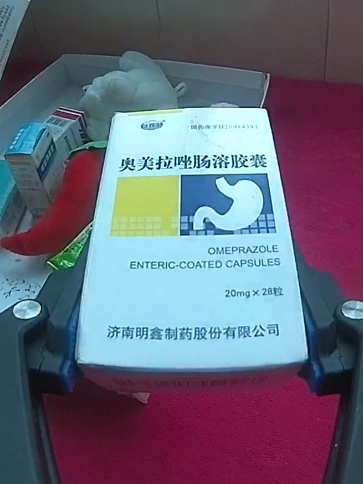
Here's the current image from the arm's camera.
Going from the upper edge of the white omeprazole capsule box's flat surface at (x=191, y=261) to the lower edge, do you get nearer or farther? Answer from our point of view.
Nearer.
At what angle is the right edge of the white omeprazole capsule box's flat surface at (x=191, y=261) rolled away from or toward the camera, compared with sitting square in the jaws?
4° toward.
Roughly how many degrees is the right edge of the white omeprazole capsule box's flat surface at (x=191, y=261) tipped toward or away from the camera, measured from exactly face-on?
4° toward.
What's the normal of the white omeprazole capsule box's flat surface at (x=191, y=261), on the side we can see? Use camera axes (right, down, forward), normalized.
x=-0.09, y=-0.44, z=-0.89
